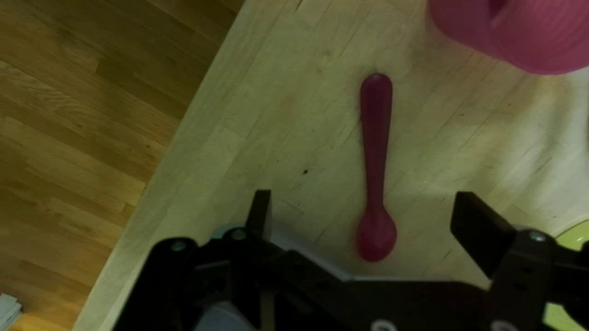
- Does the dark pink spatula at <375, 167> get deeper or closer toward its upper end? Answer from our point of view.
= Closer
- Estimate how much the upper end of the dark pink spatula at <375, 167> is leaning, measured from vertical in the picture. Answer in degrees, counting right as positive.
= 0
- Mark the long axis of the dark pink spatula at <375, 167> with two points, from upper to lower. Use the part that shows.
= <375, 74> and <376, 261>
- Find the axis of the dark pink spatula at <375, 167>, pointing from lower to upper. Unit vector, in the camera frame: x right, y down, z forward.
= [-0.10, -0.92, -0.39]
